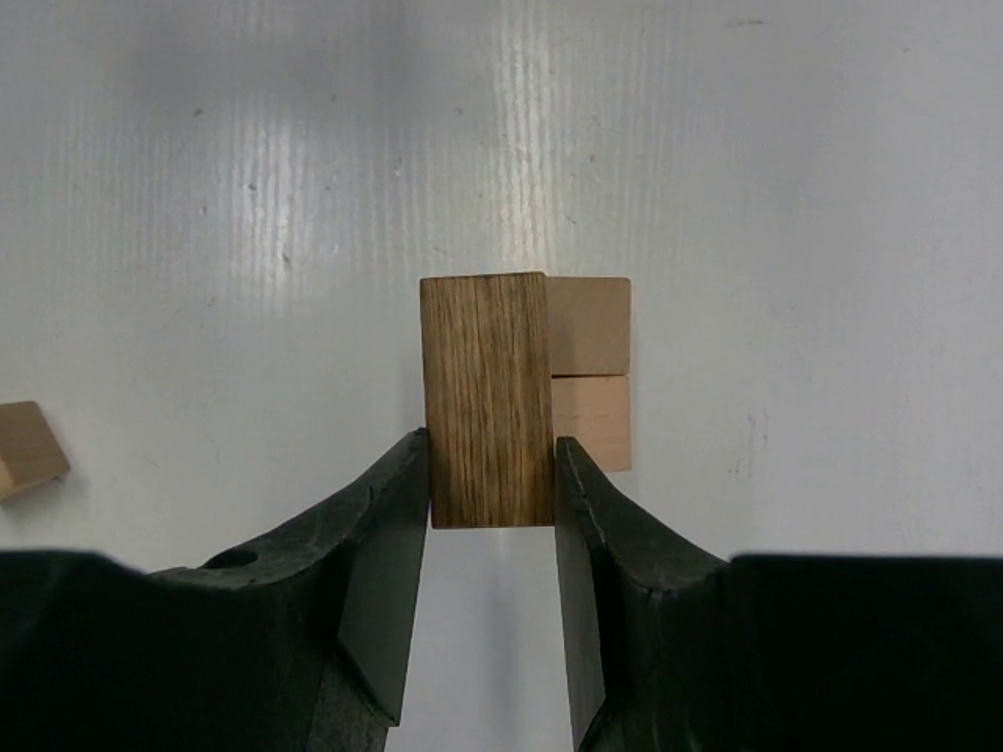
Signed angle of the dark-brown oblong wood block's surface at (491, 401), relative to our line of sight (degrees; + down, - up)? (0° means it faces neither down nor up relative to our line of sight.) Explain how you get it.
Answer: Normal (right, down, forward): [-0.07, 0.02, -1.00]
Result: 4
